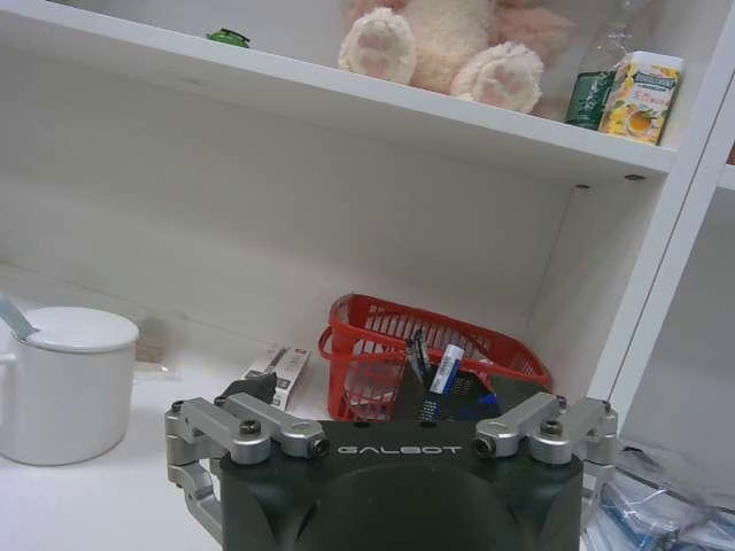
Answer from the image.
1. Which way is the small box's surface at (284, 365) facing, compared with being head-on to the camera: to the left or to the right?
To the right
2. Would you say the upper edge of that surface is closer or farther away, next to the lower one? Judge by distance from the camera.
Farther away
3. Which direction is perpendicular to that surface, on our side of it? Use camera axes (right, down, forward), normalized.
x=0.26, y=-0.95, z=-0.17
